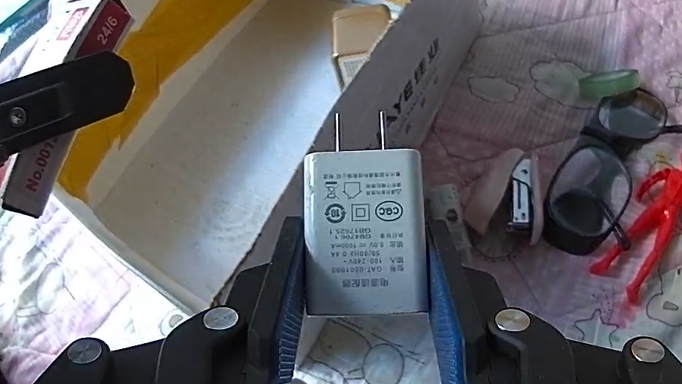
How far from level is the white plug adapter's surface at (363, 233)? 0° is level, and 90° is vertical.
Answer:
18 deg
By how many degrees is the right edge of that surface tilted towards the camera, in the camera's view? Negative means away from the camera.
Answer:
2
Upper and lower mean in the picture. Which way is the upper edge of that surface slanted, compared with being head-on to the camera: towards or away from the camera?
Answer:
away
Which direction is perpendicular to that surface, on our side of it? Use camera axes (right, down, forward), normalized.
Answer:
[-0.08, -0.23, -0.97]
